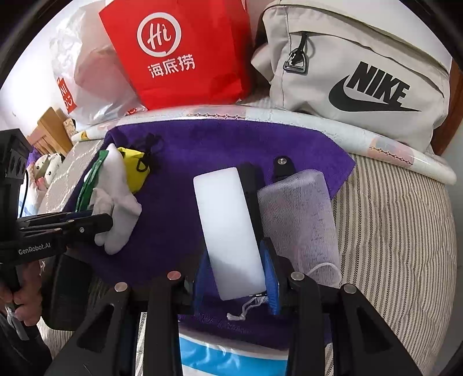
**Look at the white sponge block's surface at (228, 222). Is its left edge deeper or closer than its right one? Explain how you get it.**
Normal (right, down, forward): [-0.14, -0.33, -0.93]
Result: deeper

